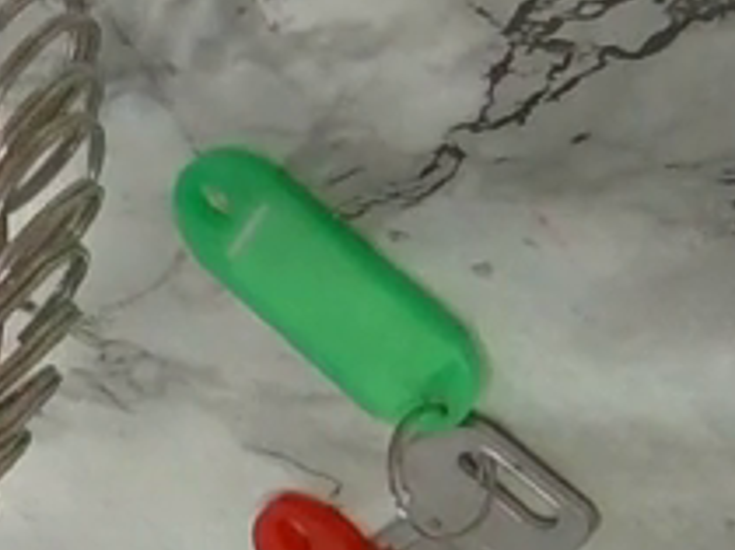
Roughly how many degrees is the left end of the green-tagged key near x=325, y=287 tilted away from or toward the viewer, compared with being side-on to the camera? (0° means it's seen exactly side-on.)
away by 5 degrees

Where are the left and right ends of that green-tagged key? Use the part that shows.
x=188, y=164 and x=466, y=414

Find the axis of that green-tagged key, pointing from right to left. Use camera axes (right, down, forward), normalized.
x=-0.73, y=-0.68, z=0.08

